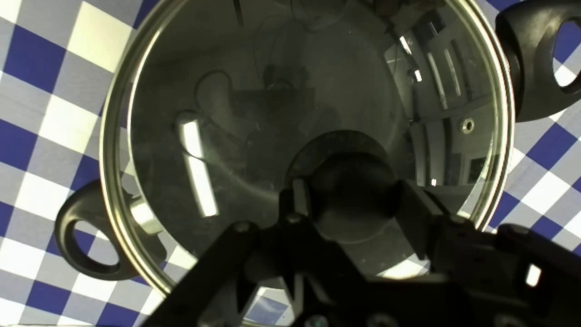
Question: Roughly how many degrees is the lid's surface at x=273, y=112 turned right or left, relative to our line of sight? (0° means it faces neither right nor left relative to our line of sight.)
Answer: 8° right.

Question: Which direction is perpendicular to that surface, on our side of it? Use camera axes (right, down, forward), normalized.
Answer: (0.18, 0.26, -0.95)

